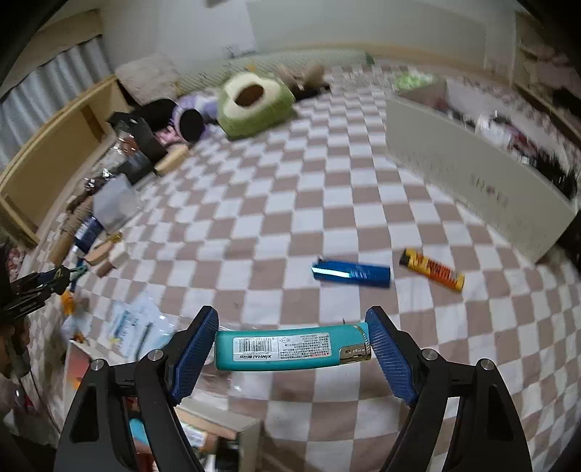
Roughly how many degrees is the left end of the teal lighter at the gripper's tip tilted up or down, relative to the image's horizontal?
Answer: down by 4°
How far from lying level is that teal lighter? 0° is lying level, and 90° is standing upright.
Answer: 10°
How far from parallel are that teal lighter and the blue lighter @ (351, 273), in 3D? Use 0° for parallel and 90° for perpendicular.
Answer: 22°
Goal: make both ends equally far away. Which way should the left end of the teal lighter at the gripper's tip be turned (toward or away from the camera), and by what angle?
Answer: turn it away from the camera by 1°
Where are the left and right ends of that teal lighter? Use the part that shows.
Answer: (214, 351) and (369, 340)
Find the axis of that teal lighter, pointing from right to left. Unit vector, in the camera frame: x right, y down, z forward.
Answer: (-1.00, 0.06, -0.05)
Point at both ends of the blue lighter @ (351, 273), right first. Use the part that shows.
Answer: (390, 279) and (311, 267)
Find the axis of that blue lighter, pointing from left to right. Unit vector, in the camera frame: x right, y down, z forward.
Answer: (0.95, 0.12, -0.29)
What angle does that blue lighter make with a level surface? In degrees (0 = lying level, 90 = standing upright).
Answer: 1°
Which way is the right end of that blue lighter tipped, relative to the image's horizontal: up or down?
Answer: down
